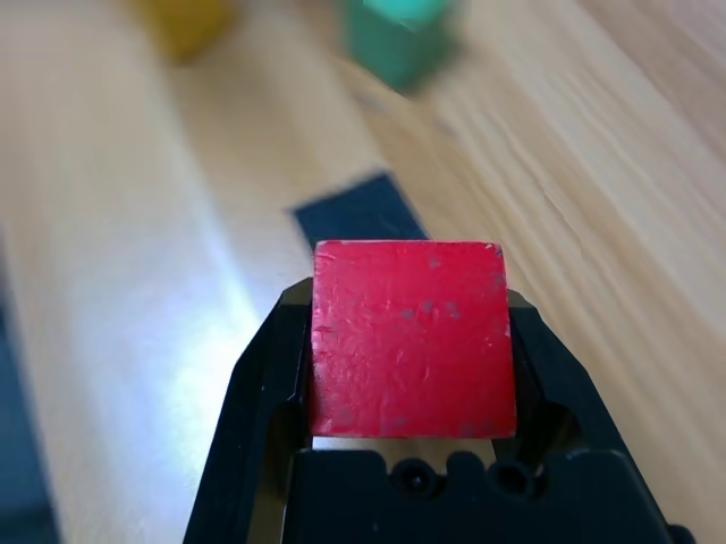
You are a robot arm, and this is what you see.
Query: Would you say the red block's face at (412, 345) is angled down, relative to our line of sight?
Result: no
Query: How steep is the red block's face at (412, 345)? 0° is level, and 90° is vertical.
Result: 4°
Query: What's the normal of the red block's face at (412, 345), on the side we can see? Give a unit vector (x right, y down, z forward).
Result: x=-0.01, y=-0.30, z=-0.95
